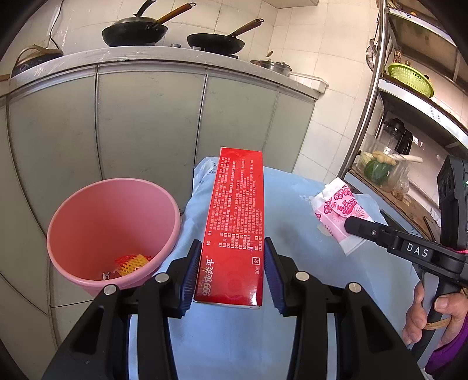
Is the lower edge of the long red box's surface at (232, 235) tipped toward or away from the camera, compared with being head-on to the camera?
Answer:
Toward
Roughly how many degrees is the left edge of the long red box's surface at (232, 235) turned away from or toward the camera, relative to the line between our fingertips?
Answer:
Toward by 2 degrees
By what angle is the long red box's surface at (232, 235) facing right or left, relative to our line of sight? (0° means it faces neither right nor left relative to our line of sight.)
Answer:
Right by 3 degrees
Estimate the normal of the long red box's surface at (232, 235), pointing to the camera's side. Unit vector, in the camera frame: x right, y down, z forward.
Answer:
(0.06, -0.61, -0.79)
